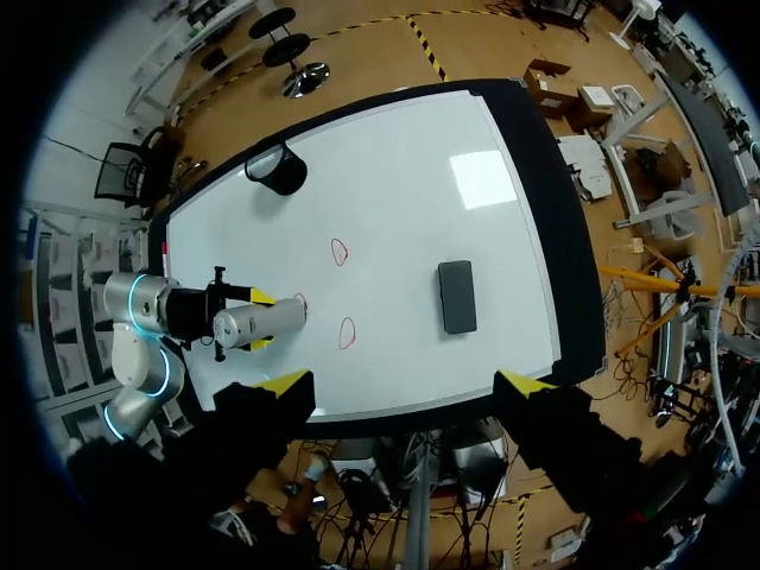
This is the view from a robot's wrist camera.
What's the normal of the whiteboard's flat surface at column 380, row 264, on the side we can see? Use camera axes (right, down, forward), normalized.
(-0.18, 0.01, -0.98)
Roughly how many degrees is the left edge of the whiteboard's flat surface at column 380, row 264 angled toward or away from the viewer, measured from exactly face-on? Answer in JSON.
{"direction": "away", "degrees": 10}
